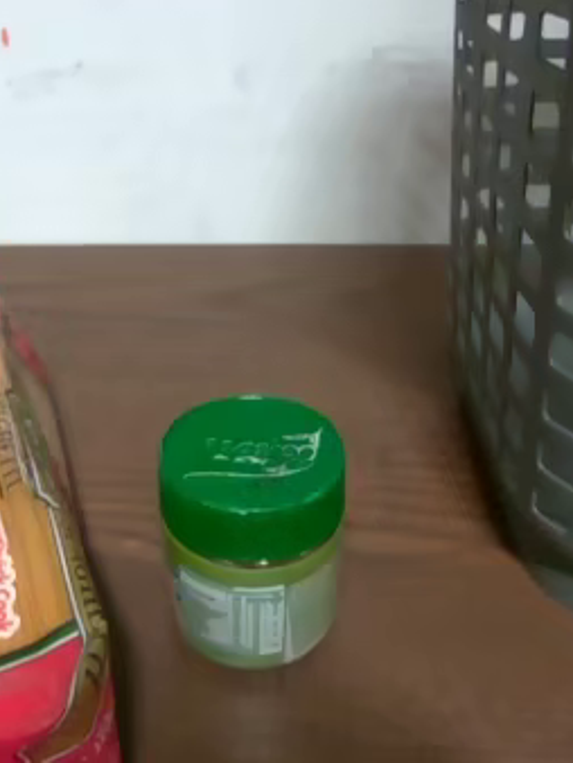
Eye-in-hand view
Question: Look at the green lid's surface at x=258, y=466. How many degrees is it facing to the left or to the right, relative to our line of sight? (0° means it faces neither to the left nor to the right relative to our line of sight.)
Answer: To the right by 2 degrees

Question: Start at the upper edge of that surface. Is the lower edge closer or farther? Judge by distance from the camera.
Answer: Closer

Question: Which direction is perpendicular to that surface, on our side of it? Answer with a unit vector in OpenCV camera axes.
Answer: (0.05, -0.77, -0.63)

